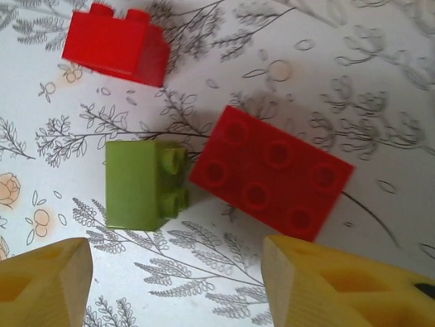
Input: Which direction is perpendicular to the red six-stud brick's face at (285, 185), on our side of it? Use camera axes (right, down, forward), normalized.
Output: [-0.17, 0.08, -0.98]
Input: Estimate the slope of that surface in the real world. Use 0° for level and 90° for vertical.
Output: 2 degrees
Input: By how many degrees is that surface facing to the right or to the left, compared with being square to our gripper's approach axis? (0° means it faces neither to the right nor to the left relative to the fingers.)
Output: 19 degrees to the left
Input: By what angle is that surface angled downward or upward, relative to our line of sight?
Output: 8 degrees downward
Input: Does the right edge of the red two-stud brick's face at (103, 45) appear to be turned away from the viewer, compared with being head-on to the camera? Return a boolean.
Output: false
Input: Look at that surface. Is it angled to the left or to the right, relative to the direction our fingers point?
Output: to the left
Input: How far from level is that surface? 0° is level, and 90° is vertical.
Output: 1 degree
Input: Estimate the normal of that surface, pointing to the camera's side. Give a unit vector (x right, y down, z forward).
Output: [-0.12, 0.05, -0.99]
